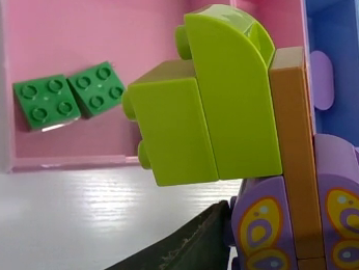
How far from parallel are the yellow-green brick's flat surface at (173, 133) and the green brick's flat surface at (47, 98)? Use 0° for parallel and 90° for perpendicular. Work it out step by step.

Normal (right, down, forward): (-0.31, 0.34, -0.89)
Other normal: (0.38, -0.13, -0.92)
Result: 49°.

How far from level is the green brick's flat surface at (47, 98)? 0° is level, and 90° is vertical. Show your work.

Normal (right, down, forward): (0.38, -0.13, -0.92)
Up: (0.39, -0.15, -0.91)
Result: 2°.

